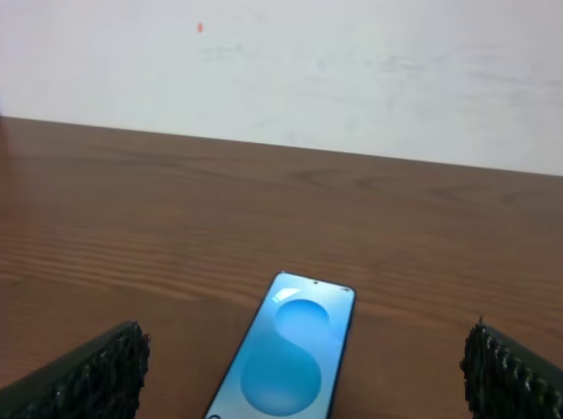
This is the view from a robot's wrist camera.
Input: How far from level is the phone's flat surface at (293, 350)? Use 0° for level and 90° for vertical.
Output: 1 degree
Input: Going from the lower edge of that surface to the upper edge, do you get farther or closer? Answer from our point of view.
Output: farther
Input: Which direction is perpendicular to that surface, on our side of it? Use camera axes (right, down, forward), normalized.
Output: (0.03, -0.84, -0.54)
